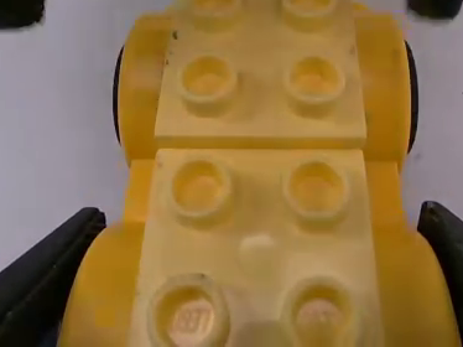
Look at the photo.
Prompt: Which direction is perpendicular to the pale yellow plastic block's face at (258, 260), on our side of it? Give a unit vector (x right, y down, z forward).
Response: x=-0.07, y=-0.35, z=-0.94

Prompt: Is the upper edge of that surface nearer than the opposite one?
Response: No.

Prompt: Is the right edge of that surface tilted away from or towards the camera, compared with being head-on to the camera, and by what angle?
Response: Towards by 1°.

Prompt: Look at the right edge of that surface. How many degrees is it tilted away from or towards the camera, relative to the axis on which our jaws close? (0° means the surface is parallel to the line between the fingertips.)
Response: Towards by 1°.

